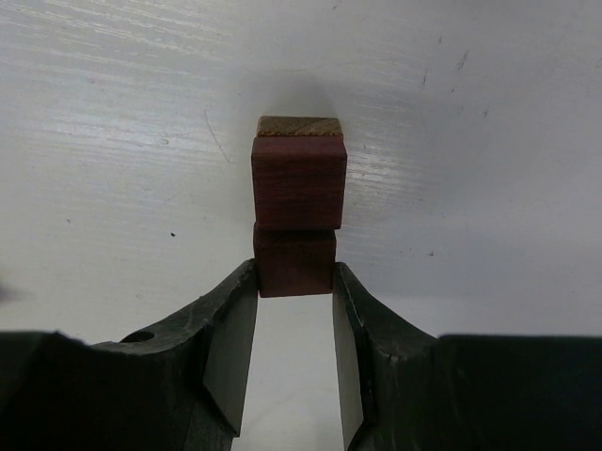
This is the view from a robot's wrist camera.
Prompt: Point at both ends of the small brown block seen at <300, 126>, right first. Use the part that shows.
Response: <343, 126> and <256, 126>

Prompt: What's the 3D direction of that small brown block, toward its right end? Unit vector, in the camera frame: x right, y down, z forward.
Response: [1.00, 0.00, 0.02]

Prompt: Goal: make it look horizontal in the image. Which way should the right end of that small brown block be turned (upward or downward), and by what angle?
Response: 0 degrees.

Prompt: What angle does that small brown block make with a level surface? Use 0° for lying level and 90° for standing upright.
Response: 1 degree.

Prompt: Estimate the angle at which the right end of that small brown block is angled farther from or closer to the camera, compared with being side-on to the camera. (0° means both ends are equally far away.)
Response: 1 degree farther from the camera.

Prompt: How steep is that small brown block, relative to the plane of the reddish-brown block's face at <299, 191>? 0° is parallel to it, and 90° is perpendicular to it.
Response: 0 degrees.

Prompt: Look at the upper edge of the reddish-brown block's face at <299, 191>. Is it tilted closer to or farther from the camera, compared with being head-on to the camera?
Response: Closer to the camera.

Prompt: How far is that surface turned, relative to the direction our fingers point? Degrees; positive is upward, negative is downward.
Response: 15

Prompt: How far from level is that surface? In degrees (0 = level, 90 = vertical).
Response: 3 degrees.

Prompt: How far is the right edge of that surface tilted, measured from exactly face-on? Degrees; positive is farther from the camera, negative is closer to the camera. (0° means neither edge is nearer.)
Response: 0

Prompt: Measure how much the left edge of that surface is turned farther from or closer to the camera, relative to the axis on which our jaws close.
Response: 2 degrees closer to the camera.

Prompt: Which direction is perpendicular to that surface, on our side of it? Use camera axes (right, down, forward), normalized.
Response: [0.01, 0.57, -0.82]

